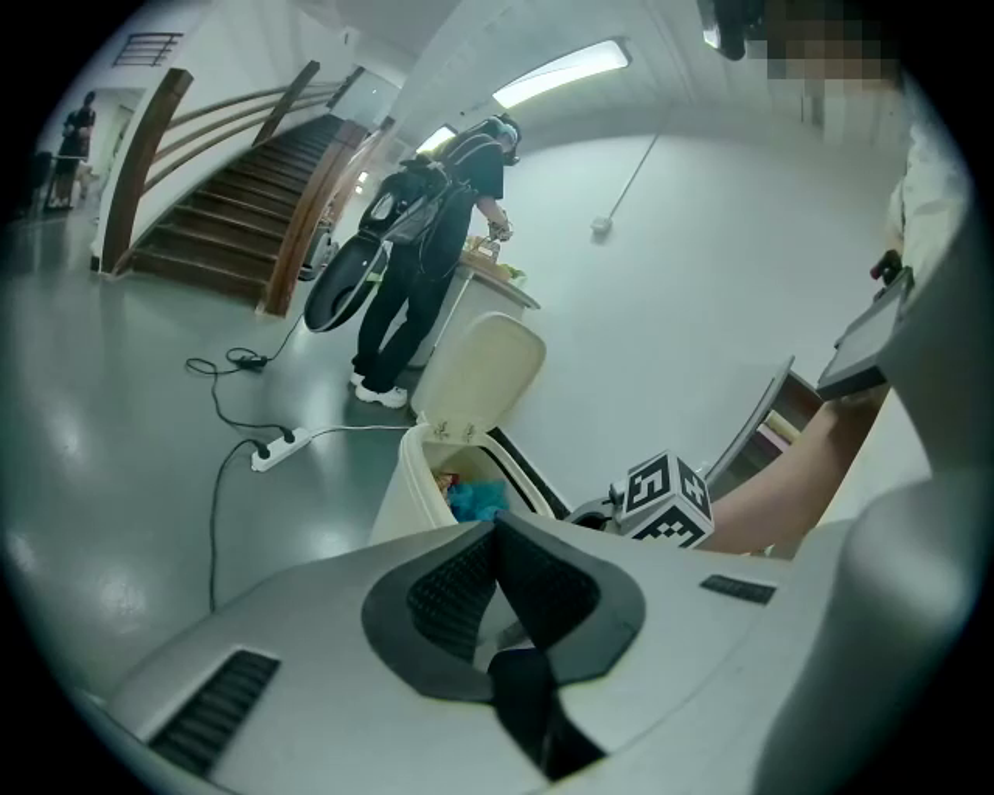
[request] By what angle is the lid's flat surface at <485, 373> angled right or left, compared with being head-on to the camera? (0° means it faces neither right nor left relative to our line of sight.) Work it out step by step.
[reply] Normal (right, down, forward): [0.37, 0.60, -0.71]
Result: 23 degrees right
